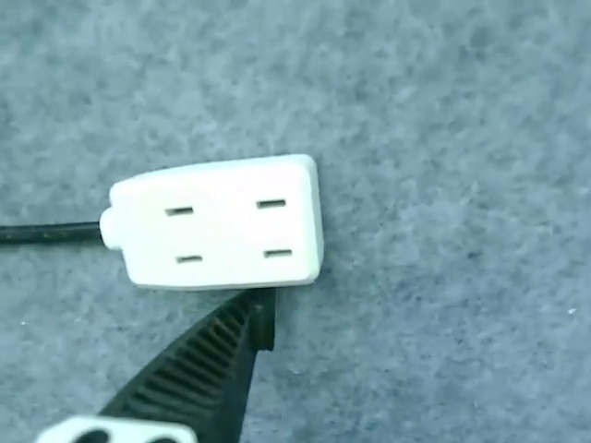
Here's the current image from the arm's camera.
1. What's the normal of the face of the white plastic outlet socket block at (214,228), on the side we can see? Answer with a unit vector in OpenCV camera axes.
x=-0.12, y=0.26, z=-0.96
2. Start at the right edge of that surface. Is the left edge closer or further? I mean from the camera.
Further
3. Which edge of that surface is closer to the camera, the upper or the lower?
The upper edge
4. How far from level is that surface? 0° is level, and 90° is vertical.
4 degrees
